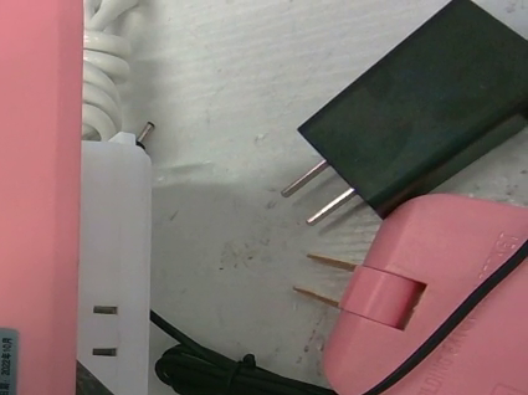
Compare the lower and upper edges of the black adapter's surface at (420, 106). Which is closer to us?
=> the lower edge
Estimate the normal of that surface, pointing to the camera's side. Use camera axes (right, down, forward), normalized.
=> (-0.28, -0.20, -0.94)
